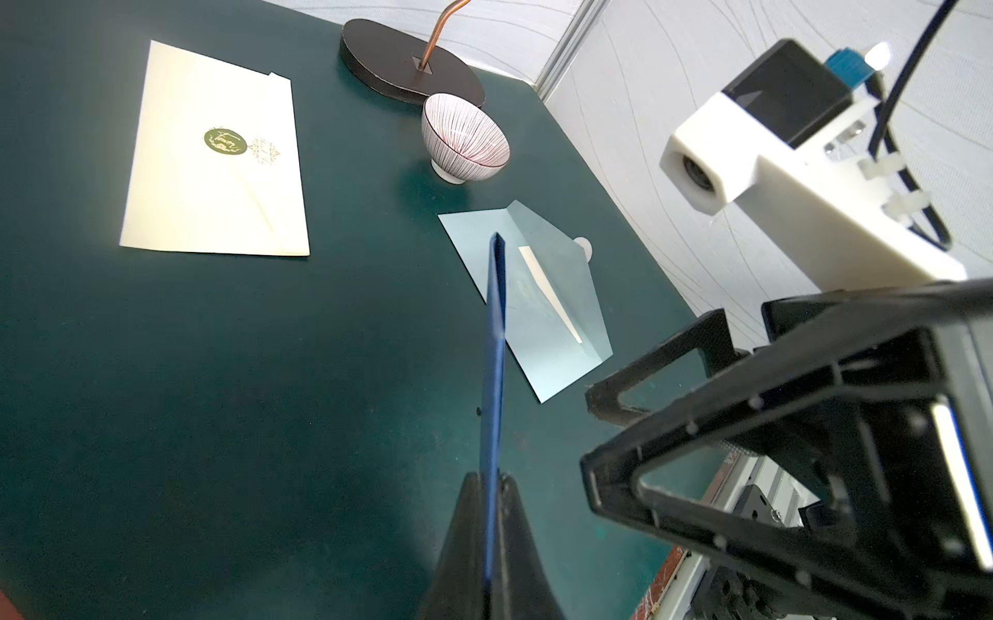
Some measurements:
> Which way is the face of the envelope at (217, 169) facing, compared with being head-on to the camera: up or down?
Up
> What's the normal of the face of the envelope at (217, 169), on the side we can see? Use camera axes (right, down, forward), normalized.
[0.50, -0.50, -0.71]
